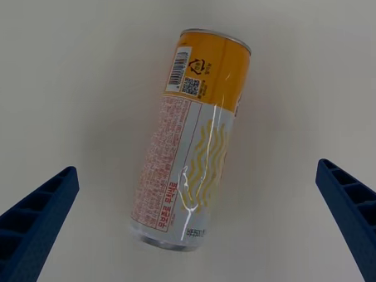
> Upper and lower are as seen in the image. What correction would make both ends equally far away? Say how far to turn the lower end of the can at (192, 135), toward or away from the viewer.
turn it 2 deg away from the viewer
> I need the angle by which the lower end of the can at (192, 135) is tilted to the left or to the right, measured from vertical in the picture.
16 deg to the left
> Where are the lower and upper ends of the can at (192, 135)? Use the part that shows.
(161, 247) and (220, 33)
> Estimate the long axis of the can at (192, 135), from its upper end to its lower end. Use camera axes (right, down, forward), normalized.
(-0.27, 0.96, -0.01)
